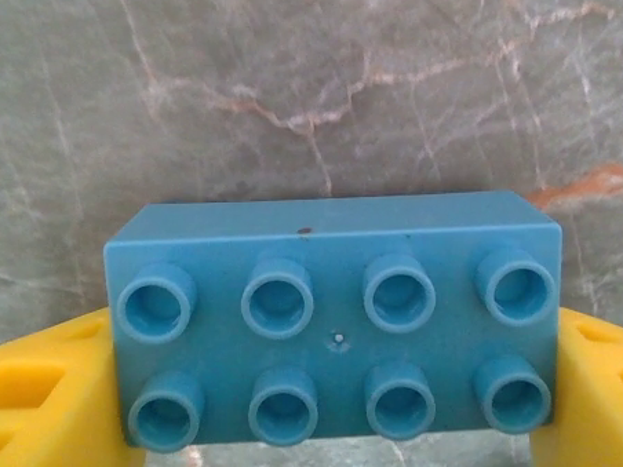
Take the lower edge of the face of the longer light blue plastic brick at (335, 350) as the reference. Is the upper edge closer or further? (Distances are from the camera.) Closer
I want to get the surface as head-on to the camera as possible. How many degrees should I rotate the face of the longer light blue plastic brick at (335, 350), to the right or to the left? Turn it 3 deg to the left
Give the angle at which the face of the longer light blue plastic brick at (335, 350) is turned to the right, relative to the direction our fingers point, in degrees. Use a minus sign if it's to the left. 4
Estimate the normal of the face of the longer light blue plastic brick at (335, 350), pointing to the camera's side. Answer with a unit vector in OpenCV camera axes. (0.00, 0.27, -0.96)
